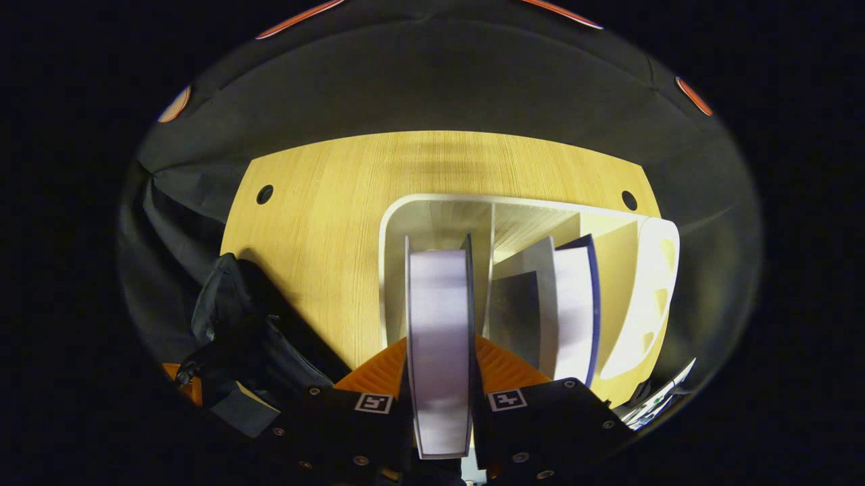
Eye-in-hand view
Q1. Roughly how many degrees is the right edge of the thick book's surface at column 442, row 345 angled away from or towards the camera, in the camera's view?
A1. 3 degrees towards the camera.

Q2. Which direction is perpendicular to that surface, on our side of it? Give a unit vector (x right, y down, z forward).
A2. x=-0.10, y=-0.36, z=-0.93

